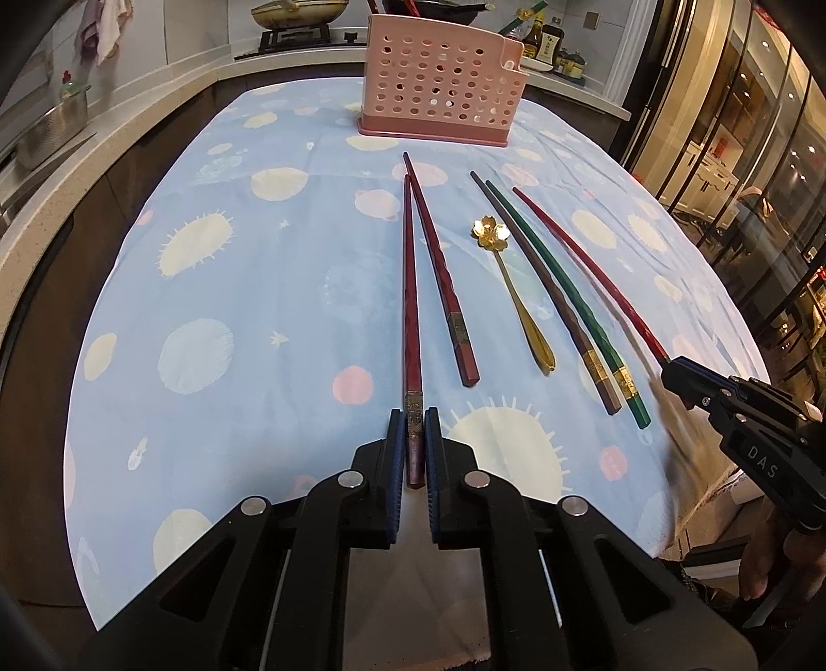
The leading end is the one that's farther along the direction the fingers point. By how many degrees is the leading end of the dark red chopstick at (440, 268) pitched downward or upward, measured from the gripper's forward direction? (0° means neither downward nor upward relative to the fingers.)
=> up by 42 degrees
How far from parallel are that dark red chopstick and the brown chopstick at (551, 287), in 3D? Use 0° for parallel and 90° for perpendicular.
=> 5 degrees
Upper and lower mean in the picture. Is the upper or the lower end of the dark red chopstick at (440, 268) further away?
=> upper
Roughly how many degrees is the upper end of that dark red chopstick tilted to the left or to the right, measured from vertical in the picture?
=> left by 16 degrees
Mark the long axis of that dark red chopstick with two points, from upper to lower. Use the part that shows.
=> (404, 152) and (472, 386)
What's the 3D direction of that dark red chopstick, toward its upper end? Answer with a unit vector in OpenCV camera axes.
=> [-0.15, -0.83, 0.53]
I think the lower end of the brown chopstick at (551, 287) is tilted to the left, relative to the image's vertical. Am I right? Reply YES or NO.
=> NO
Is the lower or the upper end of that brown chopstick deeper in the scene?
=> upper
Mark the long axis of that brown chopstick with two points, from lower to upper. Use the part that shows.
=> (615, 413) and (471, 171)
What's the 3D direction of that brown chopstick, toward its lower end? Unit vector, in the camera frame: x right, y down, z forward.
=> [0.23, 0.83, -0.51]
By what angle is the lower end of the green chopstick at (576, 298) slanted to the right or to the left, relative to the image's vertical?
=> right by 33 degrees
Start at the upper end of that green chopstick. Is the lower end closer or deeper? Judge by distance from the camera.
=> closer
